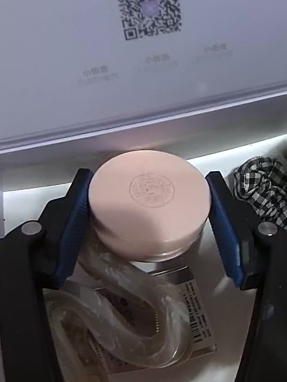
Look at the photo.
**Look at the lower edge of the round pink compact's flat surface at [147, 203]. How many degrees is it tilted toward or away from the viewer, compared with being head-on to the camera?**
19 deg toward.

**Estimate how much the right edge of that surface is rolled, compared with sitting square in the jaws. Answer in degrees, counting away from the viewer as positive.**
1

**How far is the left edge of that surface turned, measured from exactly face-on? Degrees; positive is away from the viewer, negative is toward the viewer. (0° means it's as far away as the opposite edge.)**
-2

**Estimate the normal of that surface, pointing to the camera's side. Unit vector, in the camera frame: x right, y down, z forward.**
x=0.02, y=-0.38, z=-0.93

